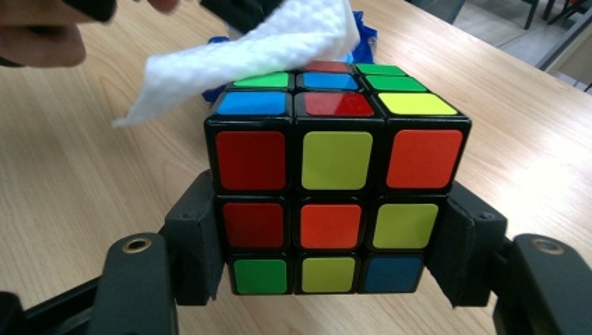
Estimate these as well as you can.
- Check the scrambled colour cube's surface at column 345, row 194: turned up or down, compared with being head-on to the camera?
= down
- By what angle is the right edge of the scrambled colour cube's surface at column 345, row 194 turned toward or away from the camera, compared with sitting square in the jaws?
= 0 degrees
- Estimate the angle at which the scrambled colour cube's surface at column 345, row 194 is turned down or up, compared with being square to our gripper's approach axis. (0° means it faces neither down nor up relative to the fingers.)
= down by 9 degrees
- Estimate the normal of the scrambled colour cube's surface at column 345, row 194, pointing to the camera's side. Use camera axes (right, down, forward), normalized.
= (0.01, 0.46, -0.89)
